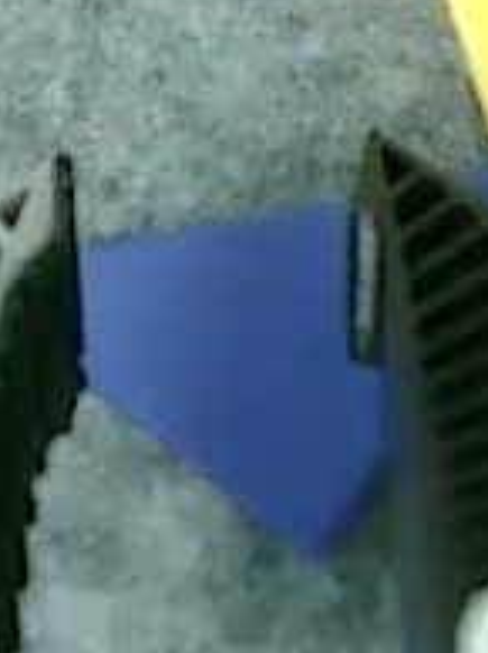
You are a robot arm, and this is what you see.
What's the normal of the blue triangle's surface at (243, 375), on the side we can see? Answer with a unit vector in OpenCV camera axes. (-0.13, -0.11, -0.99)
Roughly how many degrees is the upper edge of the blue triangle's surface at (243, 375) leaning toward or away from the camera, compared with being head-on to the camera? away by 5 deg
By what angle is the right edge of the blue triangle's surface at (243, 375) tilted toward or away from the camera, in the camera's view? toward by 8 deg
